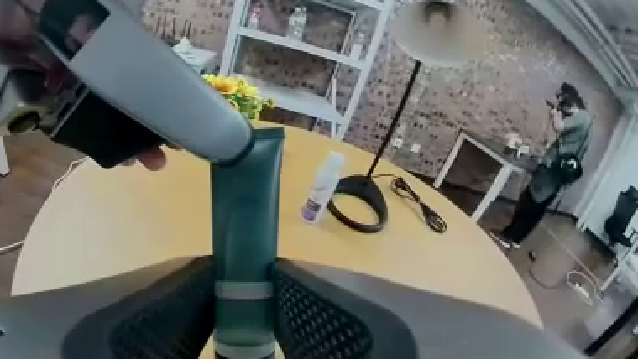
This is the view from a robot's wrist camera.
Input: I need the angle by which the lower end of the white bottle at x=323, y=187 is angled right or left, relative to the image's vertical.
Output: left by 24 deg
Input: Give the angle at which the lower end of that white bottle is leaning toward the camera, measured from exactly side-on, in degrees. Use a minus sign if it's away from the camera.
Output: -23
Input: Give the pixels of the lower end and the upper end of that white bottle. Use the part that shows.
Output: x=307, y=222 and x=338, y=152
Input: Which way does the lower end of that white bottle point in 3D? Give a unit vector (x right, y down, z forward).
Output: (-0.37, 0.85, 0.37)
